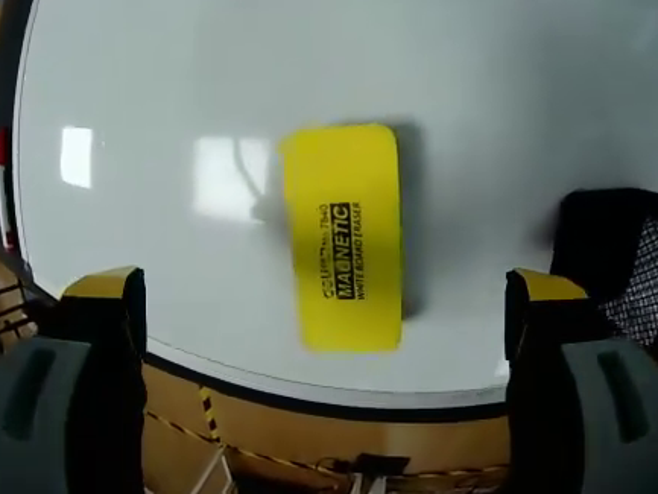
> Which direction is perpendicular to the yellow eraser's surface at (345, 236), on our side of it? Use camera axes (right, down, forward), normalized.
x=-0.19, y=0.31, z=-0.93
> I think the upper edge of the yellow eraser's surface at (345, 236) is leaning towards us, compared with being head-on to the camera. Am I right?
Yes.
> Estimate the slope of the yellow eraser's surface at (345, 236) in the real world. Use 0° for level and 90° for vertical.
2°.
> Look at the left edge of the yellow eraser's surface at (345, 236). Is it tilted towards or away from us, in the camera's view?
Away.
